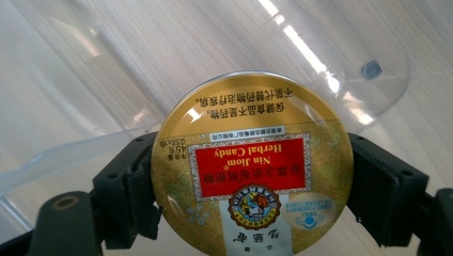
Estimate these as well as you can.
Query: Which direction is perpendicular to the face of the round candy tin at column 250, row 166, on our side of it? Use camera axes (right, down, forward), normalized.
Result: (0.01, 0.16, -0.99)
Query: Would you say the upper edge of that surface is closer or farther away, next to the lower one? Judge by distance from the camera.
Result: closer
